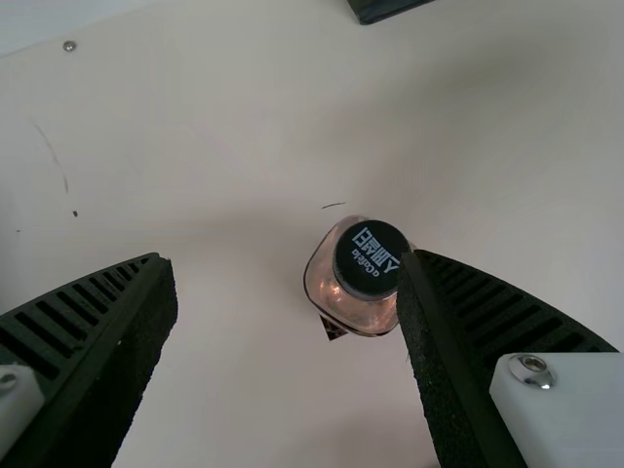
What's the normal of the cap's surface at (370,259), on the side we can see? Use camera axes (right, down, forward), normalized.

[-0.03, -0.27, -0.96]

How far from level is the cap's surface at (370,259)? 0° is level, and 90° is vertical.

1°.

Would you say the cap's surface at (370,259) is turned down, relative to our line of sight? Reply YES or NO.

NO

